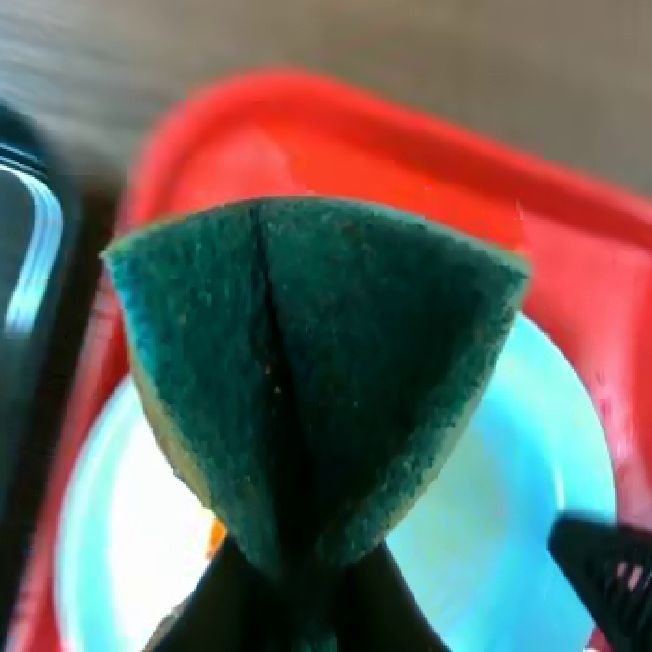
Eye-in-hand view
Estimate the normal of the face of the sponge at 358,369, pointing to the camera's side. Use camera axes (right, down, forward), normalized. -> (-0.04, -0.21, -0.98)
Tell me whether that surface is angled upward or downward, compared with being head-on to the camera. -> Up.
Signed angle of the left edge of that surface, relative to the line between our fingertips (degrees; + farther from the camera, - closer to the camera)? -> 4
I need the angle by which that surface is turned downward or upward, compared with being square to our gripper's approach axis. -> 39° up.
